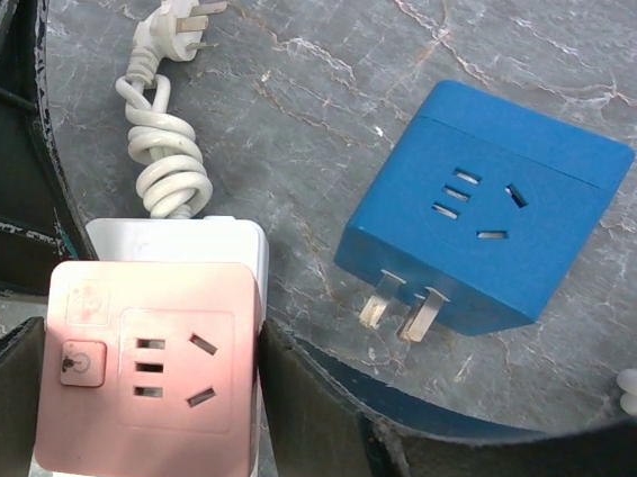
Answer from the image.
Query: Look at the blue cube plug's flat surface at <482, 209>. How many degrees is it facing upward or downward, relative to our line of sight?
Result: 18° up.
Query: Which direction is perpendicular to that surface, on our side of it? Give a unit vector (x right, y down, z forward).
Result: x=0.07, y=-0.25, z=-0.96
